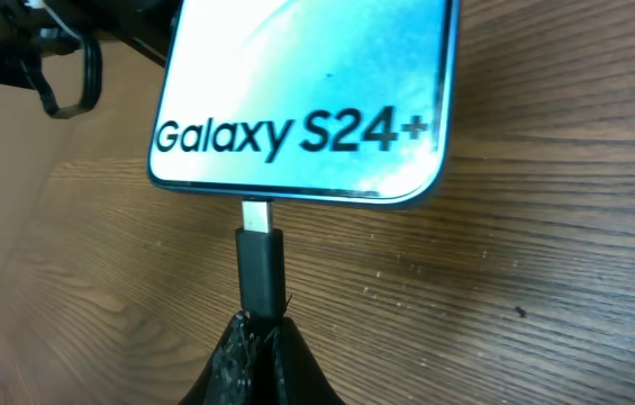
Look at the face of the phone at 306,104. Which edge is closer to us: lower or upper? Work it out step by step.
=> Normal (right, down, forward): (-0.37, -0.15, -0.92)
Result: lower
